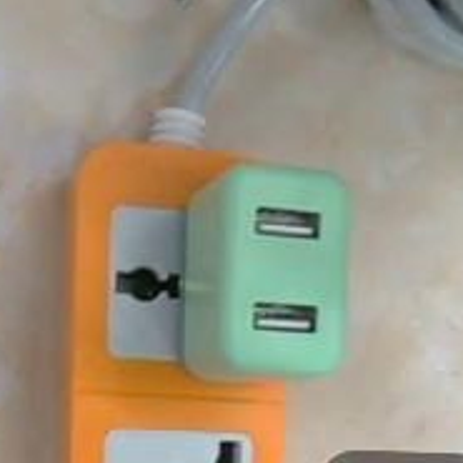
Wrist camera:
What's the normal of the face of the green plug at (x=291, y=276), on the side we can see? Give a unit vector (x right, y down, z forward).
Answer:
x=0.21, y=-0.15, z=-0.97
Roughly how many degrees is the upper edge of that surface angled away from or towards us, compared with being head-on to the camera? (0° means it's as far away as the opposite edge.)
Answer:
Away from us by 6 degrees.
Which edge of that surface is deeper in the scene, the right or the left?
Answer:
The right edge.
